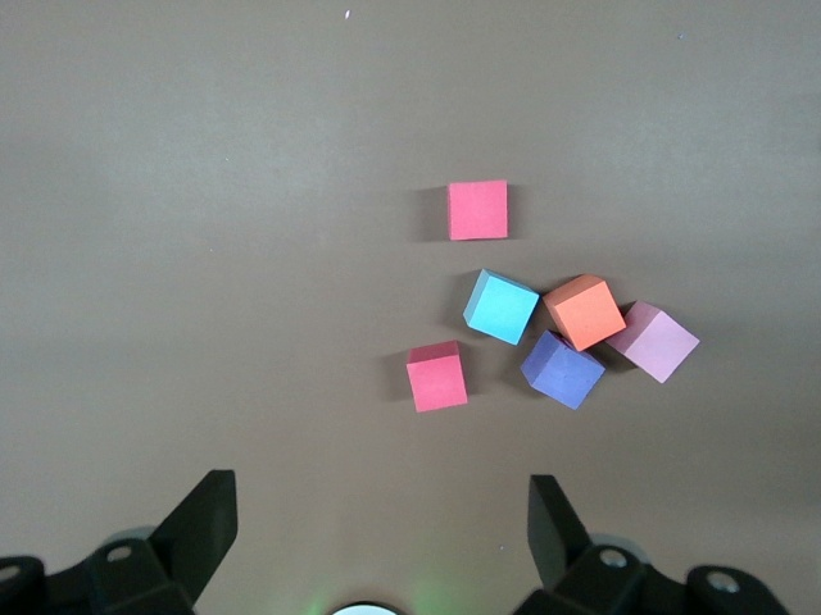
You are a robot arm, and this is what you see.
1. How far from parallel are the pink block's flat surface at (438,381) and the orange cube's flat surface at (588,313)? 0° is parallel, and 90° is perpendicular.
0°.
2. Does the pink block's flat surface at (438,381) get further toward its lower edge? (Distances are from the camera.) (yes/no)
Yes.
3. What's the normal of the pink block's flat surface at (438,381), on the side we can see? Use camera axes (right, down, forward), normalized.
x=-0.03, y=0.20, z=-0.98
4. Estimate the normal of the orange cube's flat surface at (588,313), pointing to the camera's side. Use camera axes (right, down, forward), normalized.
x=-0.03, y=0.20, z=-0.98
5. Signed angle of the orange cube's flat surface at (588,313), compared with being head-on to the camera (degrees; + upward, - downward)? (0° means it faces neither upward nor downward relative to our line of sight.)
-13
